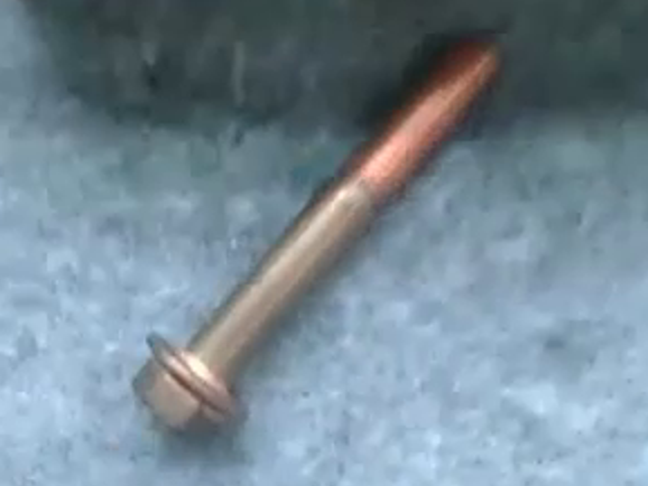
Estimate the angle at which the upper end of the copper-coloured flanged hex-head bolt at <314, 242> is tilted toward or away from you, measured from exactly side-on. 8 degrees away.
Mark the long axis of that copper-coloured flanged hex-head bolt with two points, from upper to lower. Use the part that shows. <493, 44> and <156, 416>
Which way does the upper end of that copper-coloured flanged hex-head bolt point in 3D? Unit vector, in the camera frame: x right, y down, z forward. (0.66, -0.74, 0.13)
